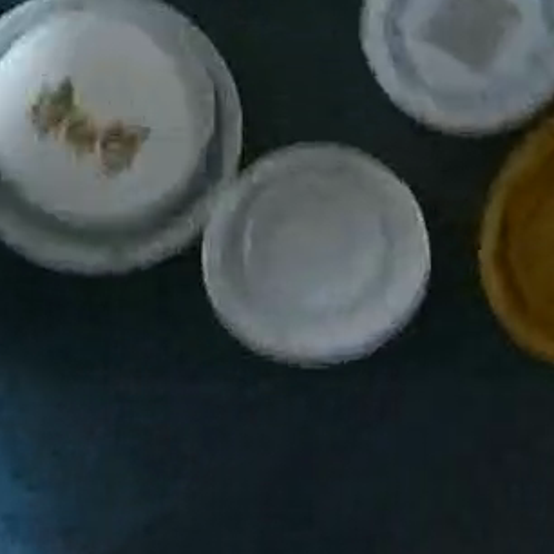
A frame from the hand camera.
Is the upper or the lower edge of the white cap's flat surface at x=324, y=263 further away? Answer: lower
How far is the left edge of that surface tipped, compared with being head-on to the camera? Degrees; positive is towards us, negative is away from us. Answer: -1
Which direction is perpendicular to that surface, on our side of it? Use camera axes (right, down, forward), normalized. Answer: x=-0.06, y=0.25, z=-0.97
